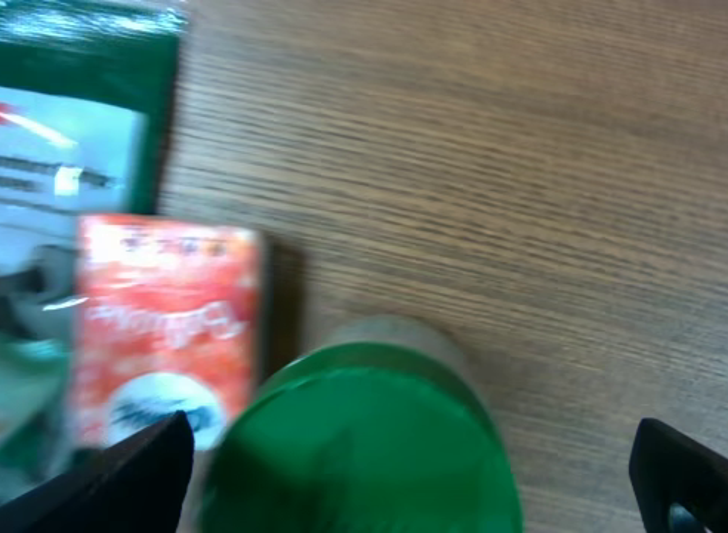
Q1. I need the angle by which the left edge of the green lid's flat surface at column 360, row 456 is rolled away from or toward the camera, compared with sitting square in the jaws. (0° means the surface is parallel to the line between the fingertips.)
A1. Away by 1 degree.

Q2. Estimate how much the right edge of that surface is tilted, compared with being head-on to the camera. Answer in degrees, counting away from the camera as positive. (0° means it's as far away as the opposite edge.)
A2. -8

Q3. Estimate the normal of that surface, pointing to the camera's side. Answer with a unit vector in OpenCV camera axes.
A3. [-0.13, 0.04, -0.99]

